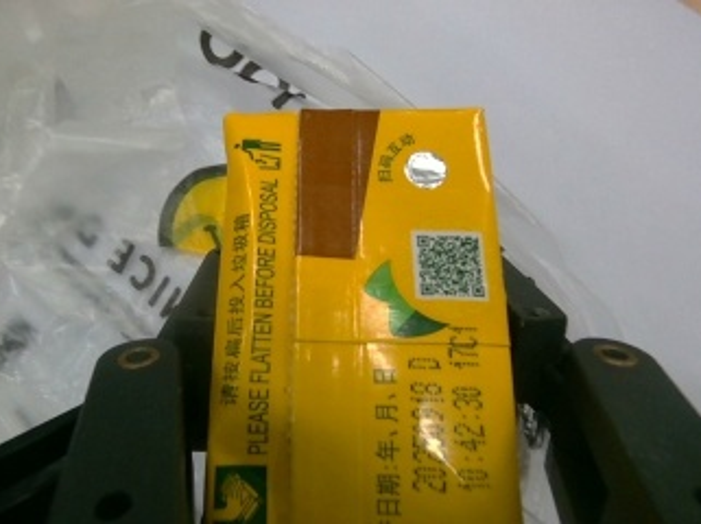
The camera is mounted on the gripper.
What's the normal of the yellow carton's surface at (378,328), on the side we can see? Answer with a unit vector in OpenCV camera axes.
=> (0.03, -0.29, -0.96)
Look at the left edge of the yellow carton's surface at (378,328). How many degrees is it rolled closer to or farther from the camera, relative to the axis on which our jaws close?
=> farther from the camera by 2°
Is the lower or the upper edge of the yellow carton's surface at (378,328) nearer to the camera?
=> the lower edge
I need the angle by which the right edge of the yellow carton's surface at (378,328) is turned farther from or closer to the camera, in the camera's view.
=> farther from the camera by 5°
